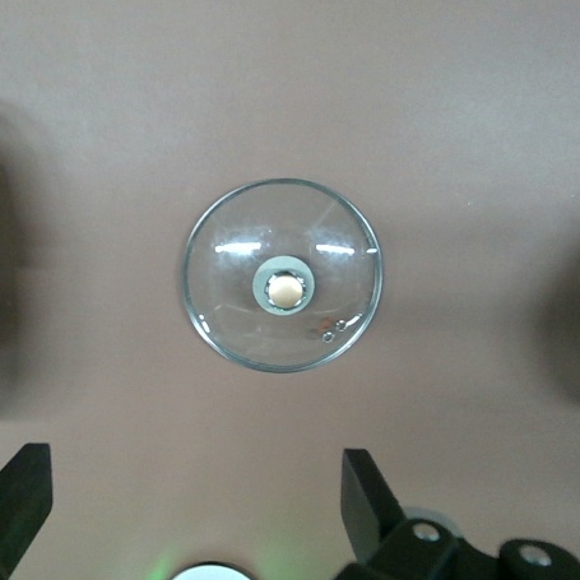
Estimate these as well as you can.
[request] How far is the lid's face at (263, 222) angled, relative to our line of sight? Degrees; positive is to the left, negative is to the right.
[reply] -2
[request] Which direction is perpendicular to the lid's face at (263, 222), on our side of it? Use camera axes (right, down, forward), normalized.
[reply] (0.08, 0.24, -0.97)
